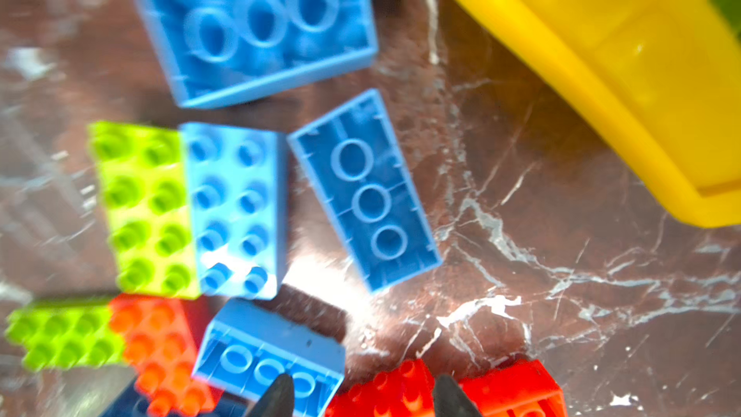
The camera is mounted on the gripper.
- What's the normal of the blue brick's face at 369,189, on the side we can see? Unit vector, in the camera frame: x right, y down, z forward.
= [0.03, 0.28, -0.96]
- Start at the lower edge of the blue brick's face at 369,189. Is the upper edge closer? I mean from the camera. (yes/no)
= yes
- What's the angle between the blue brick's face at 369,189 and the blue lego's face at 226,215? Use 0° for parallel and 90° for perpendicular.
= 1 degree
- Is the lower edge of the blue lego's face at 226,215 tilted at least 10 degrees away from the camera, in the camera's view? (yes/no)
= yes
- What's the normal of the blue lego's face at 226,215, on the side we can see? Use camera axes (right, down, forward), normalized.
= [0.05, 0.27, -0.96]
